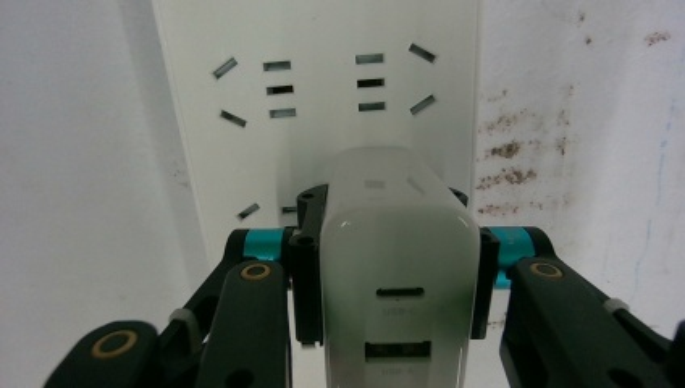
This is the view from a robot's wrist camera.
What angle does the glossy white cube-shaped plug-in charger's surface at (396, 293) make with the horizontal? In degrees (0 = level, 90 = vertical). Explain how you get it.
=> Normal (right, down, forward): x=0.01, y=0.30, z=-0.95
Up: x=0.00, y=0.32, z=-0.95
Result: 1 degree
